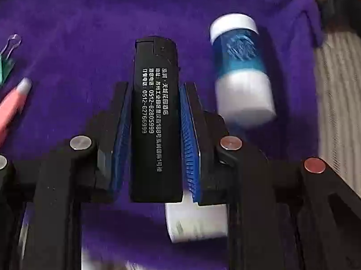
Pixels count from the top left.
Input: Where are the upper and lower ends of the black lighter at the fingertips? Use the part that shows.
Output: (152, 36) and (159, 202)
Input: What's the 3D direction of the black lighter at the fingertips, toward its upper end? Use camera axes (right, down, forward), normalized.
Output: (-0.08, -0.96, 0.26)
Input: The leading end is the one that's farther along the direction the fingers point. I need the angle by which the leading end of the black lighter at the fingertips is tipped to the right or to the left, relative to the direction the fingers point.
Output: 3 degrees to the left
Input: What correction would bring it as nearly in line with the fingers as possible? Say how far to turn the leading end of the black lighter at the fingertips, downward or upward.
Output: turn it 36 degrees downward
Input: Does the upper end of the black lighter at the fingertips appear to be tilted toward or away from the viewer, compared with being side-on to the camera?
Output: away from the viewer
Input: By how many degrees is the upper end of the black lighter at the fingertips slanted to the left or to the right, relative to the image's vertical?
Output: 3 degrees to the left
